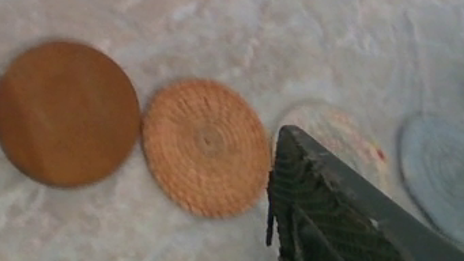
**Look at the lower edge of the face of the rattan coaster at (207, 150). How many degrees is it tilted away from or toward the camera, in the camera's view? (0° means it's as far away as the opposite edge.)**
19° toward

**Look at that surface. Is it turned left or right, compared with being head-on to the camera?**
right

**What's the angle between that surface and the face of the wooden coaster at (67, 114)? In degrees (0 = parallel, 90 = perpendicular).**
1°

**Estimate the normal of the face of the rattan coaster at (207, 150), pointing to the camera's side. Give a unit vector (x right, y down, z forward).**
(0.46, -0.32, -0.83)

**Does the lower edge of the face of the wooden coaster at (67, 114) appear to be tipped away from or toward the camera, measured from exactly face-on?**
toward

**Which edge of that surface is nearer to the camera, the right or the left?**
left

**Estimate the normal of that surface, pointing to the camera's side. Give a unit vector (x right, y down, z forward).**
(0.45, -0.32, -0.83)

